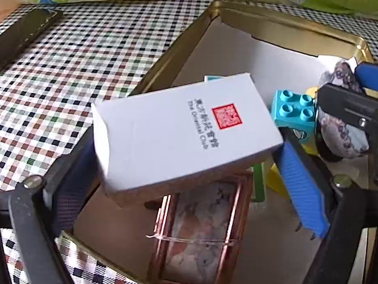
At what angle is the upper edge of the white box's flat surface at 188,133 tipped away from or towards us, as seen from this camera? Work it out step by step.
Normal (right, down, forward): [0.09, -0.34, -0.94]
Result: 22° away from us
